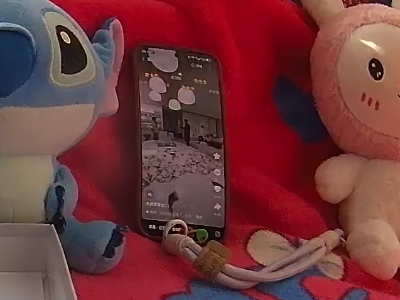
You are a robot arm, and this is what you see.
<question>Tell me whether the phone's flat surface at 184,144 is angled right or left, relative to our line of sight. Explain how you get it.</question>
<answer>Normal (right, down, forward): [0.31, -0.21, -0.93]
Result: right</answer>
